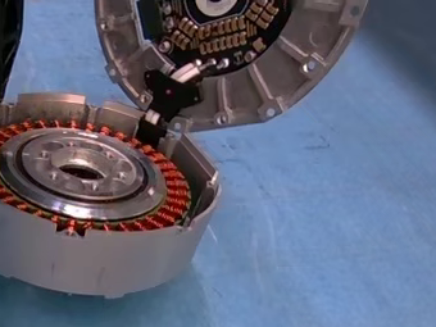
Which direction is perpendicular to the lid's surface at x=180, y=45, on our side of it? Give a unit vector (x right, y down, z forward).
x=-0.16, y=0.47, z=-0.87
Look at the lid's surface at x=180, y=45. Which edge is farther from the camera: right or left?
Left.
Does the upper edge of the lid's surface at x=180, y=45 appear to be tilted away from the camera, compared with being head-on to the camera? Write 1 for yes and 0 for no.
0
